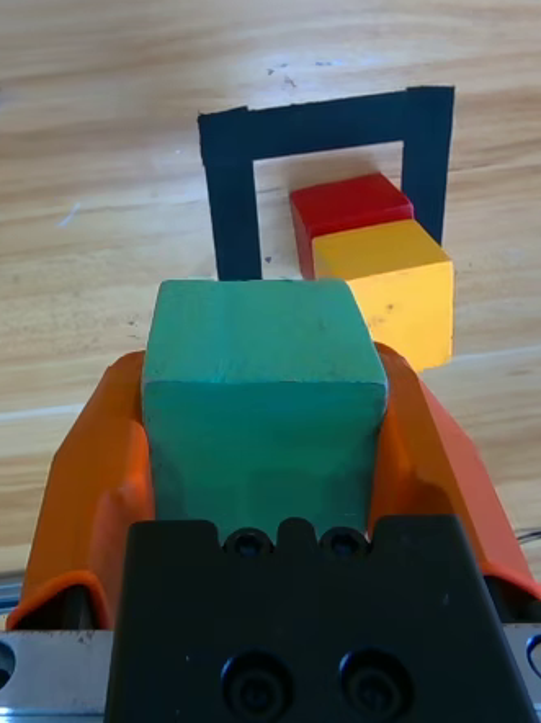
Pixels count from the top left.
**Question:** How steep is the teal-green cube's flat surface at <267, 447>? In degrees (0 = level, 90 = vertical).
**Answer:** 5°

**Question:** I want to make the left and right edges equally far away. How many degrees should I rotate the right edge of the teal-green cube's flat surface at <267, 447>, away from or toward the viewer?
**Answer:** turn it toward the viewer by 4°

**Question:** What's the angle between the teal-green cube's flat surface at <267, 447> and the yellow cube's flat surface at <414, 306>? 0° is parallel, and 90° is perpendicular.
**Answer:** 6°

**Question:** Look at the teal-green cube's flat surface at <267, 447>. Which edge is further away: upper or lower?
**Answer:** the lower edge

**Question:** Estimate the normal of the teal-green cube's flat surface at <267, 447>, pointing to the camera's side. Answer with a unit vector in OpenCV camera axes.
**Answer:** (0.06, 0.51, -0.86)

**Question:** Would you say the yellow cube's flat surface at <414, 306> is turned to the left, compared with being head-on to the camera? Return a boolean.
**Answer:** false

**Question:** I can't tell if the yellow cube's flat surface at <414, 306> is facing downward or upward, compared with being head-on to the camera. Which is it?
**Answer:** downward

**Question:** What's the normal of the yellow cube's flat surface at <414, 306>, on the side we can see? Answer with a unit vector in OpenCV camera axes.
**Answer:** (0.16, 0.52, -0.84)

